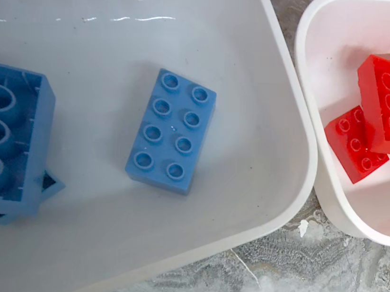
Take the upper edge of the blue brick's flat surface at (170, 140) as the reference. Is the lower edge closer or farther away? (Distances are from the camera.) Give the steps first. Normal (right, down, forward): [-0.01, -0.29, -0.96]
Result: closer
